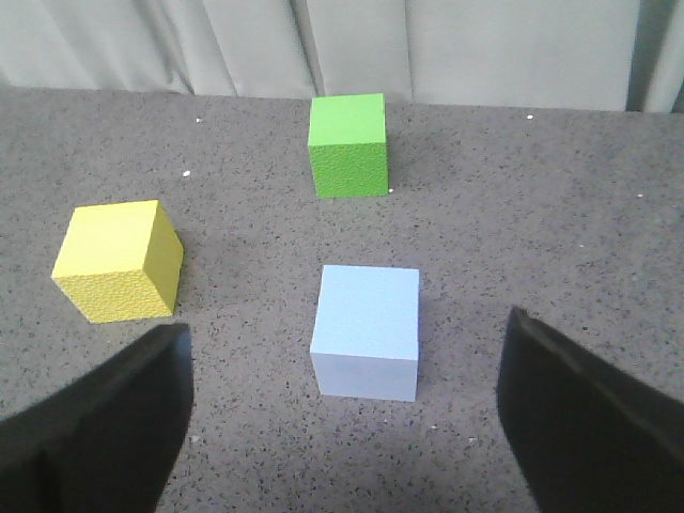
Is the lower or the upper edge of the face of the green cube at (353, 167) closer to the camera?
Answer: Upper
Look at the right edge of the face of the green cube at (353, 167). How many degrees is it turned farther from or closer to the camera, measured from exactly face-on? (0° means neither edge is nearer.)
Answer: 0 degrees
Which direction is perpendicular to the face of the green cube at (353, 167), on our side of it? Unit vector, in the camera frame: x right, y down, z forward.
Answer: x=-0.02, y=0.81, z=-0.58
